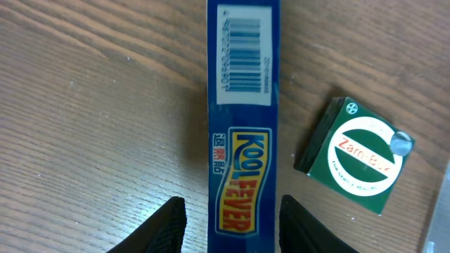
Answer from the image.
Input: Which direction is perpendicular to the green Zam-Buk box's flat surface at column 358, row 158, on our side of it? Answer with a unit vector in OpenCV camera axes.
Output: (0.07, -0.04, -1.00)
